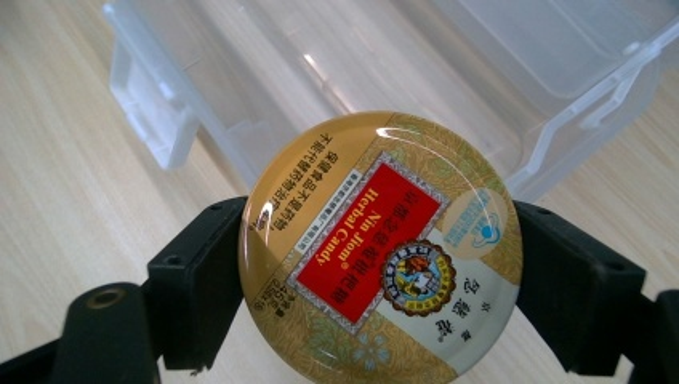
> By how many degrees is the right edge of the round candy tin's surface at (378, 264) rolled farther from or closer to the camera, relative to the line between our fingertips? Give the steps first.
Normal (right, down, forward): x=0.00, y=-0.13, z=-0.99
Line between the fingertips: x=1.00, y=0.01, z=0.01
Result: closer to the camera by 1 degree
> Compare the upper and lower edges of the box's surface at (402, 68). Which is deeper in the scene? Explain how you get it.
Normal (right, down, forward): x=0.03, y=-0.25, z=-0.97
Result: the upper edge
